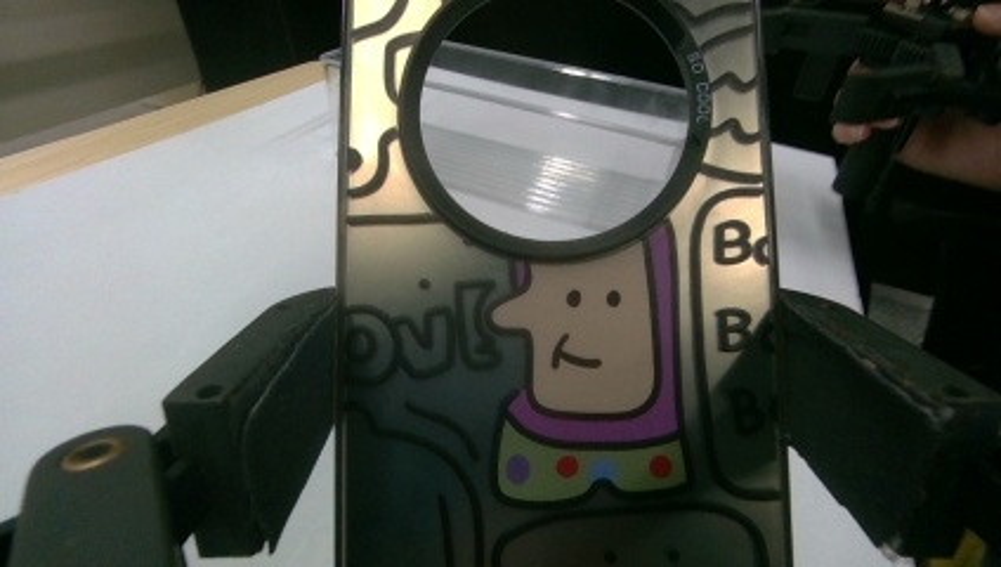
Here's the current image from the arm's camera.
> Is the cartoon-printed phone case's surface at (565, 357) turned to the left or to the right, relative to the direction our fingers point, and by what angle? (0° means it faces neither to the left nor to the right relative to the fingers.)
1° left
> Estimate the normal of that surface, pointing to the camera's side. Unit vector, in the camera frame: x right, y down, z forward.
x=-0.02, y=-0.10, z=-0.99
